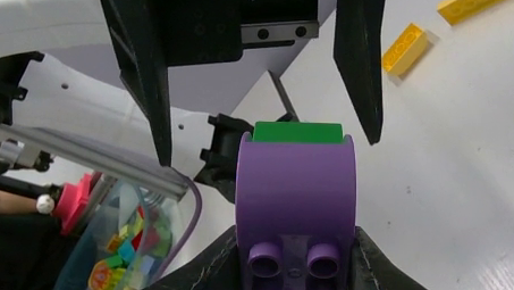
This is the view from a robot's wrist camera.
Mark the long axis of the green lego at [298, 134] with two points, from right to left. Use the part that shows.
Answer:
[343, 134] and [252, 133]
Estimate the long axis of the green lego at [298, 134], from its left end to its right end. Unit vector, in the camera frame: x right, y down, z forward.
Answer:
x=0.99, y=0.01, z=-0.12
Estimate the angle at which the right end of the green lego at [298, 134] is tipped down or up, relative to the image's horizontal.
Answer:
1 degree down
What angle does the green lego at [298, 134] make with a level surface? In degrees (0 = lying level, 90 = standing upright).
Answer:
48 degrees
